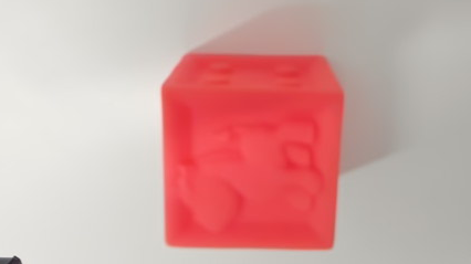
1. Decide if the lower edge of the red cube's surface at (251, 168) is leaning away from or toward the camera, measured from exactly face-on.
away
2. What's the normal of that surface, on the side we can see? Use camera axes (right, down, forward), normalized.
[-0.01, 0.26, -0.96]
